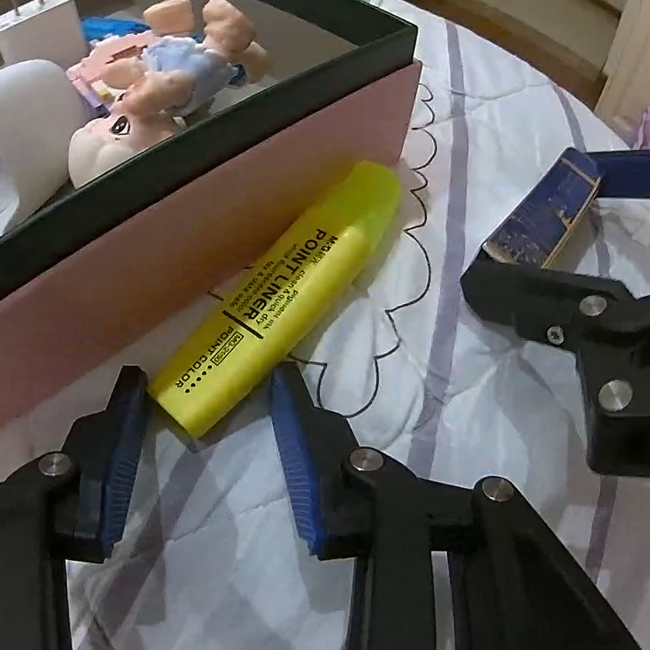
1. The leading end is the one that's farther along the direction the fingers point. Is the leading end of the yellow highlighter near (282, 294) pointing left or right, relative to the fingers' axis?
right
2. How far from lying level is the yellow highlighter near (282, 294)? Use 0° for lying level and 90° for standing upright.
5°
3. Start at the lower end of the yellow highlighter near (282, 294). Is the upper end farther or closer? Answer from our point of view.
farther
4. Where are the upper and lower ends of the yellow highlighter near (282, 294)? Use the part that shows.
(388, 168) and (170, 416)
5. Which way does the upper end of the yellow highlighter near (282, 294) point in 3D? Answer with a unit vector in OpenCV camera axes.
x=0.60, y=-0.73, z=0.34
